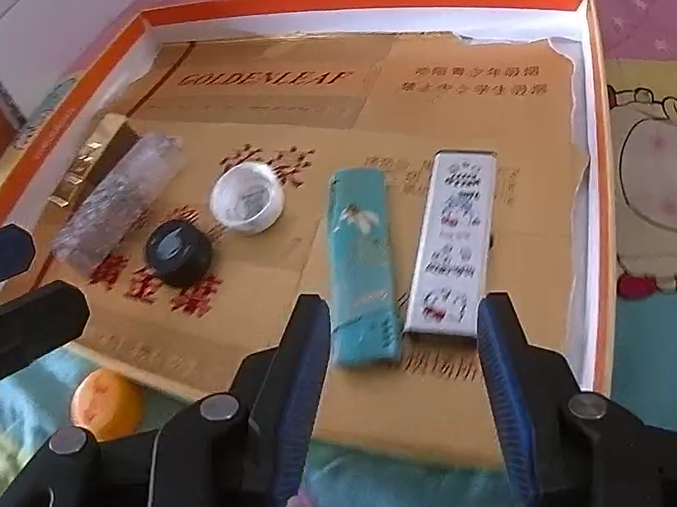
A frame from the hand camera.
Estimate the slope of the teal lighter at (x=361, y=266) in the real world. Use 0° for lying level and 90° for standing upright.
3°.
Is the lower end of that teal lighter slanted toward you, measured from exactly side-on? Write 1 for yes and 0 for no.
1
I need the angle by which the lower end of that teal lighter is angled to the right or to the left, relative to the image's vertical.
Right by 4°.
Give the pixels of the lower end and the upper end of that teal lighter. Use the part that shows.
(x=368, y=365) and (x=355, y=167)
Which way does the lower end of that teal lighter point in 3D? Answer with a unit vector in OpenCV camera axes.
x=0.03, y=0.86, z=-0.51
